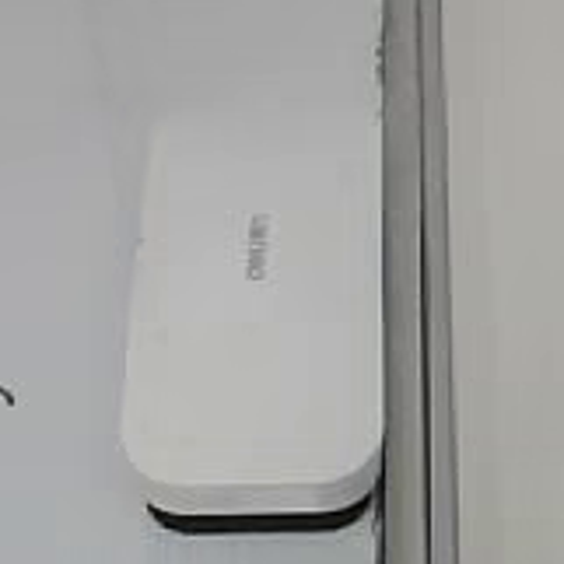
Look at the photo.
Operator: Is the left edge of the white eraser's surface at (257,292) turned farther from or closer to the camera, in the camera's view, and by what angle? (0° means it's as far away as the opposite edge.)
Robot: 5° farther from the camera
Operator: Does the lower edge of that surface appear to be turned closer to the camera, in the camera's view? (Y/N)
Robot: Y
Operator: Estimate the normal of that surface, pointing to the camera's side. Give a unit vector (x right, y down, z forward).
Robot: [-0.05, -0.75, -0.66]
